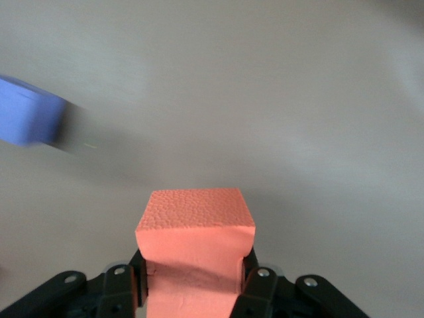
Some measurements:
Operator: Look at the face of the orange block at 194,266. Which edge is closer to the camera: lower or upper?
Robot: upper
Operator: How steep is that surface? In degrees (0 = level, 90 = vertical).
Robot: 3°
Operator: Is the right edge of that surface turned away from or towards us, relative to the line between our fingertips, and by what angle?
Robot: 3° away
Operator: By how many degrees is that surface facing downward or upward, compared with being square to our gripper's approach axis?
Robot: 7° down
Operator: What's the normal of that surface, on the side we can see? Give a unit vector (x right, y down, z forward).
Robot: x=0.05, y=0.20, z=-0.98
